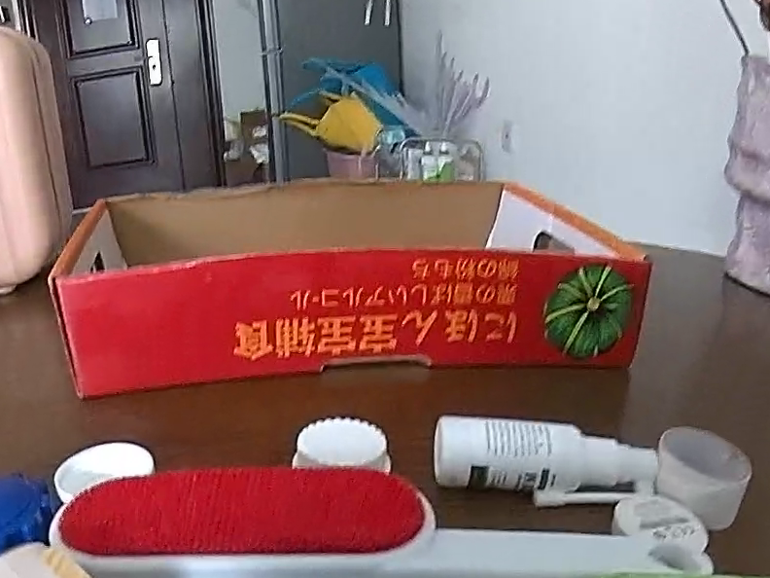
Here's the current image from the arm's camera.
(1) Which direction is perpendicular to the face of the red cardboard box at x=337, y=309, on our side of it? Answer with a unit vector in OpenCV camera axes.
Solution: (0.23, 0.36, -0.90)
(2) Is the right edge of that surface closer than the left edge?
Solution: Nope.
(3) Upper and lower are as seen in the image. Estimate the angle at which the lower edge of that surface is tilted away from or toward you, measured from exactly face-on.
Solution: Away by 23°.
